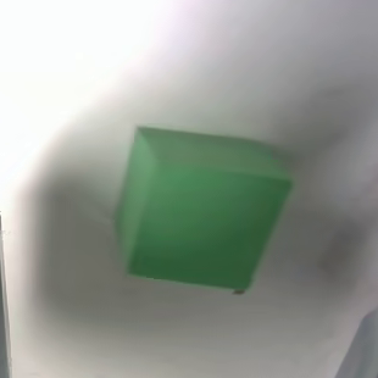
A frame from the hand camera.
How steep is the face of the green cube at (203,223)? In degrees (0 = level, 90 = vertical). 3 degrees
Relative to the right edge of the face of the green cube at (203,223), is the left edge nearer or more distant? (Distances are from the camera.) Nearer
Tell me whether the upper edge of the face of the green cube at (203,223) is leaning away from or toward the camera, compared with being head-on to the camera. Toward
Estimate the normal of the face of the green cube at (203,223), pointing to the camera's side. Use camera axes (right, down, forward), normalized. (0.24, 0.34, -0.91)
